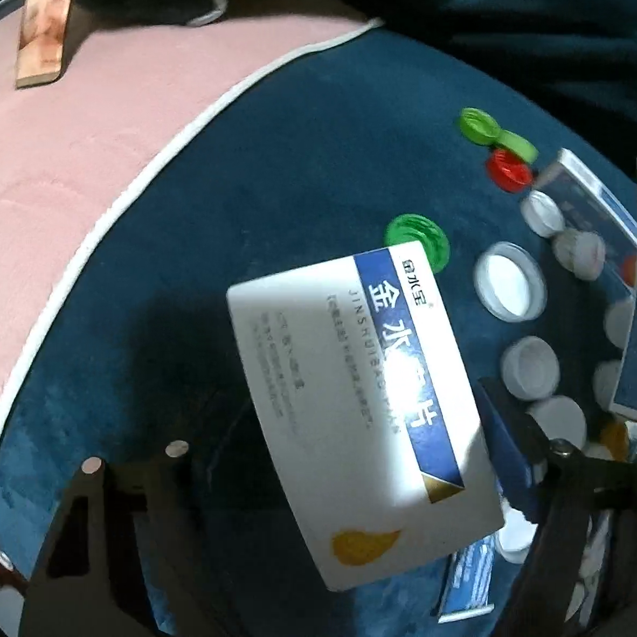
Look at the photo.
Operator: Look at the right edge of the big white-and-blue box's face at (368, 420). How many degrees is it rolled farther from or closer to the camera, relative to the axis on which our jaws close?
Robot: 8 deg farther from the camera
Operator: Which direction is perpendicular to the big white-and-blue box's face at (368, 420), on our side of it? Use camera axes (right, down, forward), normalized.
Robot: [0.00, -0.17, -0.99]
